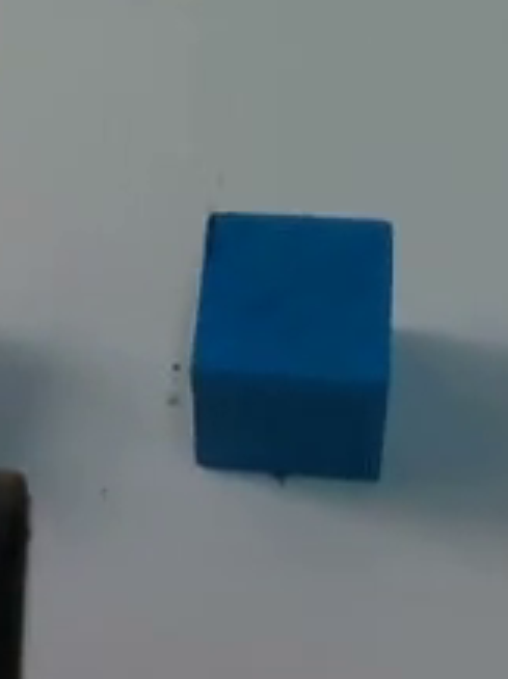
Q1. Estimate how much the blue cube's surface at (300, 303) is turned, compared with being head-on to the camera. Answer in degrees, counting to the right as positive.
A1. 0

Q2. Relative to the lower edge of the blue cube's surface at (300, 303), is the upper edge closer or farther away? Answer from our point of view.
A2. Farther away.

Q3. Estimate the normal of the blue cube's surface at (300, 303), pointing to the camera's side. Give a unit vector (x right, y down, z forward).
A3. [-0.02, -0.54, -0.84]

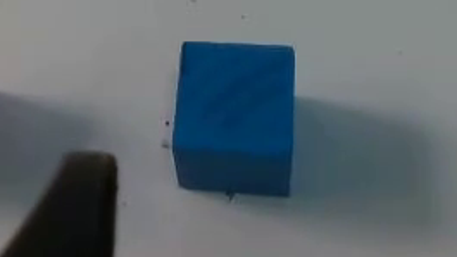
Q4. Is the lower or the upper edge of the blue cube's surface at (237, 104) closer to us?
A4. Lower.

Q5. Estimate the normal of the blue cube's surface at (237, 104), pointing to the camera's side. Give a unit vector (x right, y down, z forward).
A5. [-0.03, -0.39, -0.92]

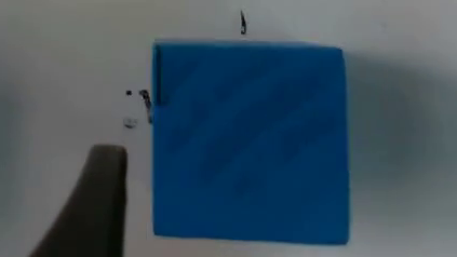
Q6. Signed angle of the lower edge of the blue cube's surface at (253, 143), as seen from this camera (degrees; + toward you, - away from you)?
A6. -6

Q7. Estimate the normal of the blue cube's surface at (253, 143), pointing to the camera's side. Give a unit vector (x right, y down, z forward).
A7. [0.08, 0.09, -0.99]

